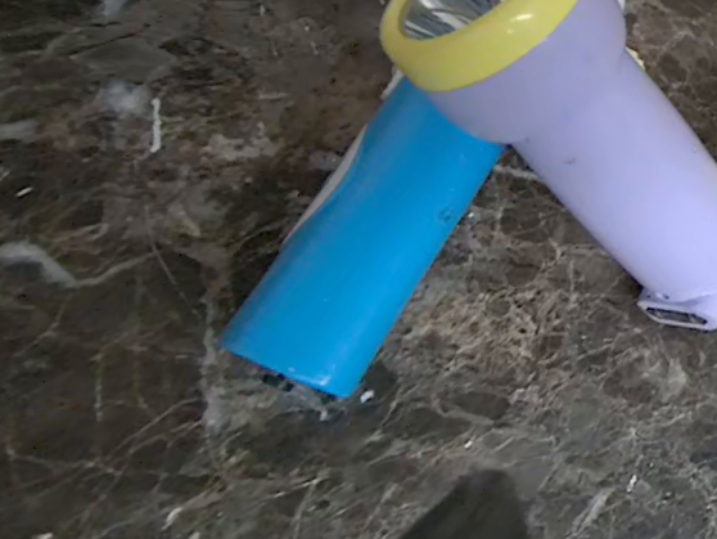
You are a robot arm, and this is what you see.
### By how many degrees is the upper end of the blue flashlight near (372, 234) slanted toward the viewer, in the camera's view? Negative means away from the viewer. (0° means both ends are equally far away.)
-6

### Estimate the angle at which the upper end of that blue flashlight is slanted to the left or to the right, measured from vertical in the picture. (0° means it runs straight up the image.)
Right by 32 degrees

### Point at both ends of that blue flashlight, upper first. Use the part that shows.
(452, 107) and (281, 378)

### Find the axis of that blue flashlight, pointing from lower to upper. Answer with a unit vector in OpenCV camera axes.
(0.47, -0.88, 0.07)

